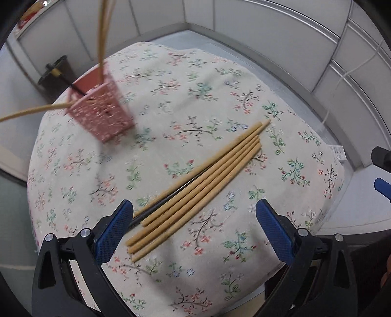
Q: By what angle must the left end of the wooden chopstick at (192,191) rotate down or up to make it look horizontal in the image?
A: turn it up by 39°
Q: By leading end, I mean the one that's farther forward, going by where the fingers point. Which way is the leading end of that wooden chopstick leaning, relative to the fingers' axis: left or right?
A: right
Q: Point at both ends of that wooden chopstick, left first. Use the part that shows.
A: (124,242) and (257,135)
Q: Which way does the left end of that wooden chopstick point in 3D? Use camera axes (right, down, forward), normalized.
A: (-0.77, 0.61, -0.20)
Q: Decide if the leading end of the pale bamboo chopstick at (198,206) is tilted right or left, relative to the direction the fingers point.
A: right
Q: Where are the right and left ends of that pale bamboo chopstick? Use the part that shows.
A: (260,144) and (132,261)
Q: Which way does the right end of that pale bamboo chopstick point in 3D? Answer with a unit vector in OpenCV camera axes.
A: (0.73, -0.65, 0.21)
